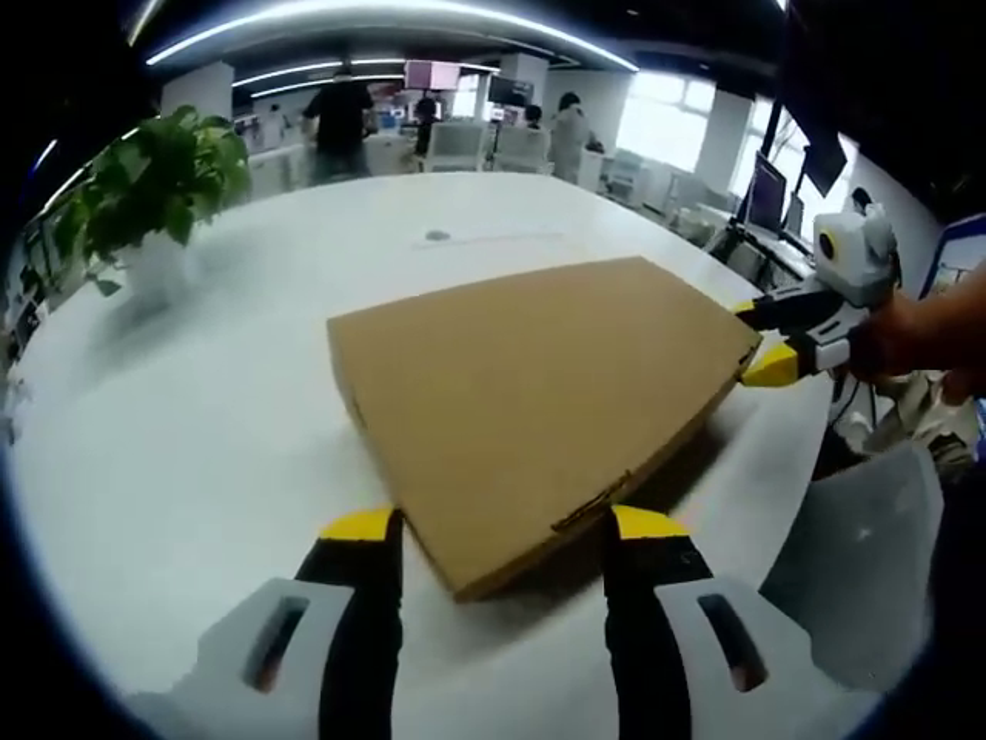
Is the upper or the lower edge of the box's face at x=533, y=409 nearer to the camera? Lower.
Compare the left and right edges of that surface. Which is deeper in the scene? Right.
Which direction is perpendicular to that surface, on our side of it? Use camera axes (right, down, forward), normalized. (0.10, -0.71, -0.70)
